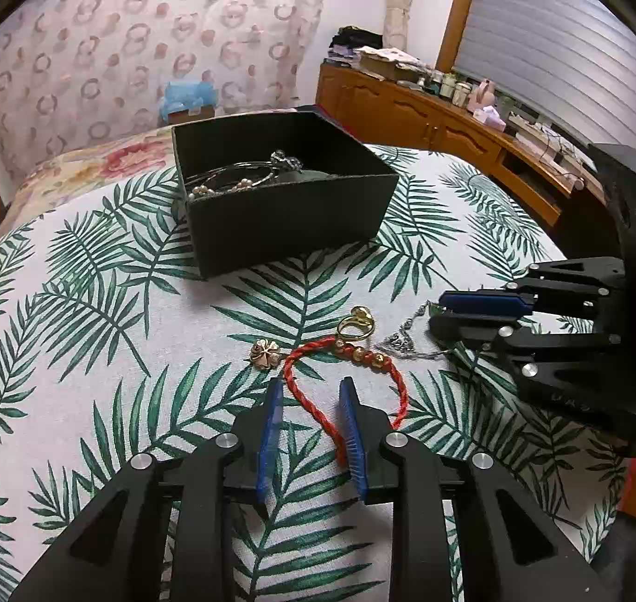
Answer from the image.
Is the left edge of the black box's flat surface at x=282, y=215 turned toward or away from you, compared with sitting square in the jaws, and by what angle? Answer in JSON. {"direction": "toward", "degrees": 25}
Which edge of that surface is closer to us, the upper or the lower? Upper.
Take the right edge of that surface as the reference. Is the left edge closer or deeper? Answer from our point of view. Closer.
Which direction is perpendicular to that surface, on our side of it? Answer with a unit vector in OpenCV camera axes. x=0.44, y=0.77, z=-0.46
